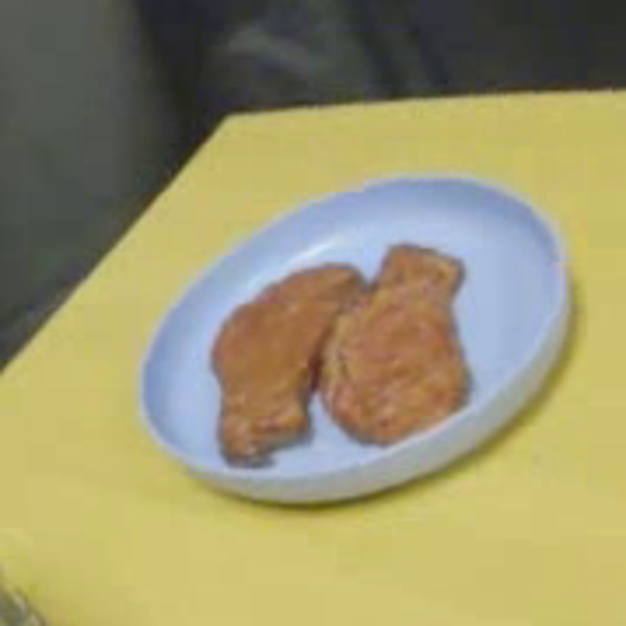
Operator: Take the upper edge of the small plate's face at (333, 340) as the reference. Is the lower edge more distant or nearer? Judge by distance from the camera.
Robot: Nearer.
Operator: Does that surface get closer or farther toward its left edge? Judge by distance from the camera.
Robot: Farther.
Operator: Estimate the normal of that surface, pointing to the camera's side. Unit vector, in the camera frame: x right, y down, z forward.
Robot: (-0.40, -0.76, -0.51)
